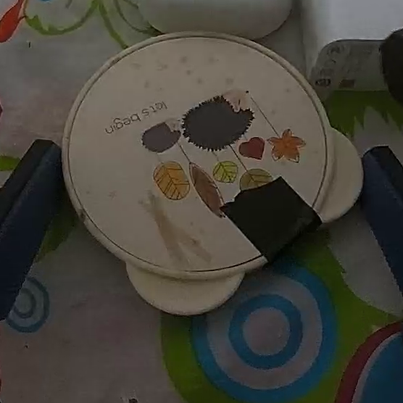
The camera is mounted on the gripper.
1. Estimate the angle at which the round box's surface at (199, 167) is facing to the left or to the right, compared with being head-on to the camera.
0 deg
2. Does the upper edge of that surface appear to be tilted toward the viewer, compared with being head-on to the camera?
No
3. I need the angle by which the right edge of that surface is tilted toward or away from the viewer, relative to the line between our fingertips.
0 deg
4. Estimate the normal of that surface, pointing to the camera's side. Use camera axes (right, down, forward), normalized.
x=0.00, y=-0.26, z=-0.97
